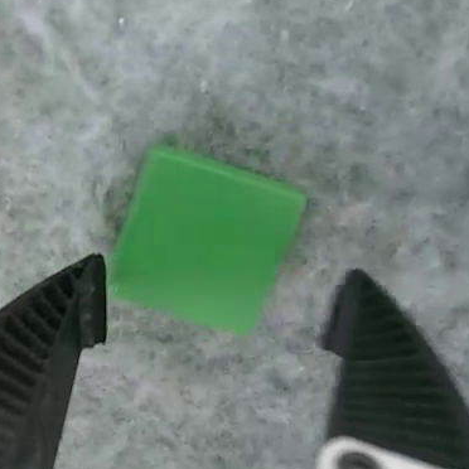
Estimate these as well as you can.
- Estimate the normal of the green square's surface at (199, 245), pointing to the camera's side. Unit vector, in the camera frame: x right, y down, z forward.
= [0.17, 0.39, -0.91]
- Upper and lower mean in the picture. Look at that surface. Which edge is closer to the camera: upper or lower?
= The upper edge.
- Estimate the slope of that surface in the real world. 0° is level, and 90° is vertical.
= 1 degree.
